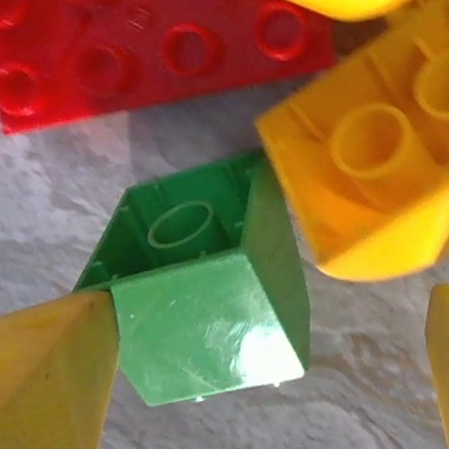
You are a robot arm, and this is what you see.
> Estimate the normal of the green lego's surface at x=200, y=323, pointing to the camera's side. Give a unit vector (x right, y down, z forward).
(-0.15, 0.56, -0.81)
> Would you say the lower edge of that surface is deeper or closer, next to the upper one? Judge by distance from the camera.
Deeper
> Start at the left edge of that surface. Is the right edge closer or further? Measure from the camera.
Closer
